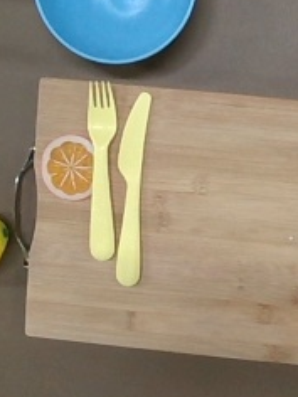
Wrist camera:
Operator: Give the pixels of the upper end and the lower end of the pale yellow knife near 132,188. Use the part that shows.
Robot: 135,92 and 128,285
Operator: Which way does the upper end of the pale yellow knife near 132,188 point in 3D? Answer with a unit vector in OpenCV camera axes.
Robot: (0.04, -0.99, -0.13)
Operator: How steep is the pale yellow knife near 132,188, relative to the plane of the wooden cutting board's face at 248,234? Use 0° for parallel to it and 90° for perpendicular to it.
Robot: 0°
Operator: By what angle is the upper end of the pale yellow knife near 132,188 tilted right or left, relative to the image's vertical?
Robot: right by 2°
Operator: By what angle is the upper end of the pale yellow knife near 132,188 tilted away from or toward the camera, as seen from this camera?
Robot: toward the camera by 7°
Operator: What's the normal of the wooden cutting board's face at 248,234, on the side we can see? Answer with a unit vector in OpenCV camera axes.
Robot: (-0.21, 0.13, -0.97)
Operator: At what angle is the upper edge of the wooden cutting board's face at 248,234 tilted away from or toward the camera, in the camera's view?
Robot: toward the camera by 11°
